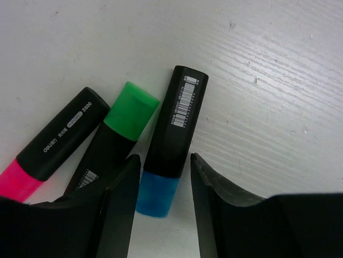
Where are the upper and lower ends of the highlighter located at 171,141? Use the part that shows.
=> 194,70 and 148,215
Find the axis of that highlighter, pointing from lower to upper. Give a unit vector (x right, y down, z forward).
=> (0.30, -0.95, -0.09)
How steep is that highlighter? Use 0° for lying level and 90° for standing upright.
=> 3 deg
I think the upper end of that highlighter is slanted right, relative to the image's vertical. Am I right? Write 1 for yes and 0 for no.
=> 1
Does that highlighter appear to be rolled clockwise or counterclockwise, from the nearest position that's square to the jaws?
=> Clockwise
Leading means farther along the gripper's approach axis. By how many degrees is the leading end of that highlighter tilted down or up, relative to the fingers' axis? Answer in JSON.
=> {"direction": "up", "degrees": 45}
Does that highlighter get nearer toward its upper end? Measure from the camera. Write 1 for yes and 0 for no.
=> 1
